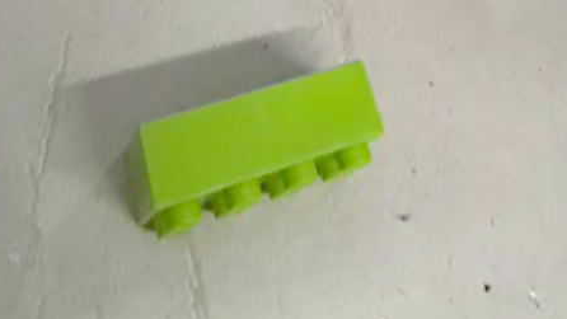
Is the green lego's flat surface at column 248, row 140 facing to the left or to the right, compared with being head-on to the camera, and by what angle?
Right by 12°.
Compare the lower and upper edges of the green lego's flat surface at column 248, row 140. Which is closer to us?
Lower.
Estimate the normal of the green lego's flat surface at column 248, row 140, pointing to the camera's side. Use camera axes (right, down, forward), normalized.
x=0.25, y=-0.17, z=-0.95
